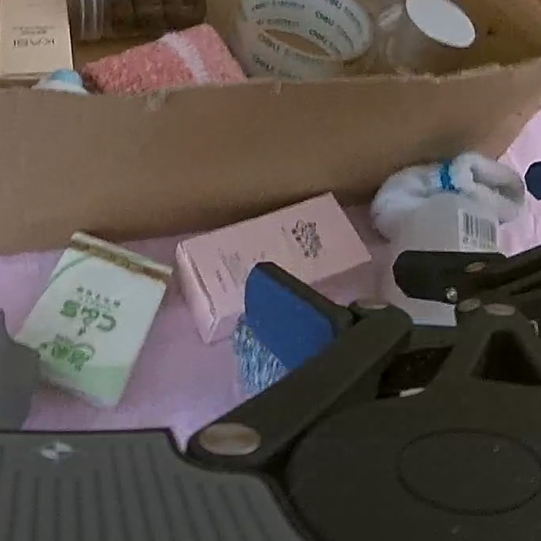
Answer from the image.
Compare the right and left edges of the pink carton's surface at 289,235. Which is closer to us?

the left edge

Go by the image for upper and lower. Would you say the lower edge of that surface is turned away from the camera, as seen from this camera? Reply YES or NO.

NO

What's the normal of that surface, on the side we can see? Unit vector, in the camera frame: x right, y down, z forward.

(0.28, -0.46, -0.84)

